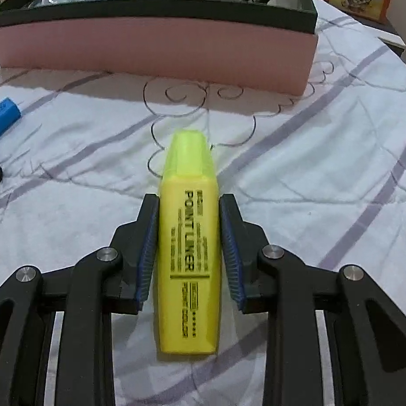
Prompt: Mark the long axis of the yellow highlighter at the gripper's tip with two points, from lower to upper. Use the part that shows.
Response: <185, 355> and <188, 129>

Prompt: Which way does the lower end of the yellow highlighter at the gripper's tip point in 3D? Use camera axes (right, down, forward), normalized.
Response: [0.01, 0.94, -0.34]

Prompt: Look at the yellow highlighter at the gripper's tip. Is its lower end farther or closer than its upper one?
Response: closer

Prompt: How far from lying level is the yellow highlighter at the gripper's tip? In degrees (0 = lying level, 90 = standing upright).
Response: 6 deg

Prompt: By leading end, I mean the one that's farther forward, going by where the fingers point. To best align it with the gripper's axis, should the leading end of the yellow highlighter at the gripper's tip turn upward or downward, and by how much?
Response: turn it down by 41 deg

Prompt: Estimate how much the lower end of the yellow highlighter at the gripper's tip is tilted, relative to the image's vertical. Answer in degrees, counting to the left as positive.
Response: 1

